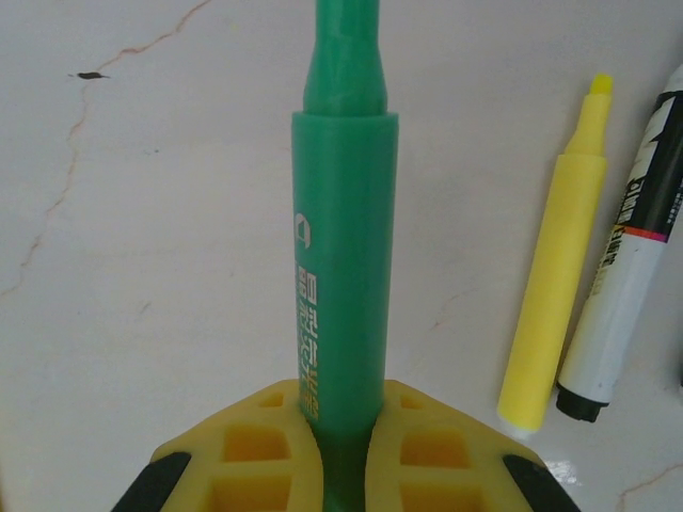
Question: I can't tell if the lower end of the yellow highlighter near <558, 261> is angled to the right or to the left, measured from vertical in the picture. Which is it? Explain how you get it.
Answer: Ends: lower <514, 433>; upper <604, 75>
Result: Left

